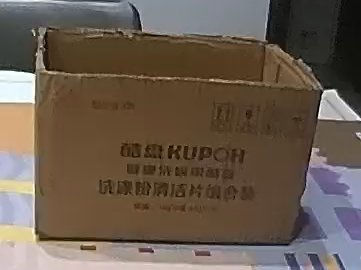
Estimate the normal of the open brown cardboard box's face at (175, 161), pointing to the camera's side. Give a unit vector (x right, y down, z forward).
[0.15, 0.41, -0.90]

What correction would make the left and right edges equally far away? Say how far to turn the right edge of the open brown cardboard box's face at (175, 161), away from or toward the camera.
turn it 9° toward the camera

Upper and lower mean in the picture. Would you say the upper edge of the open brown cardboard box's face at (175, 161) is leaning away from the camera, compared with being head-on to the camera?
no

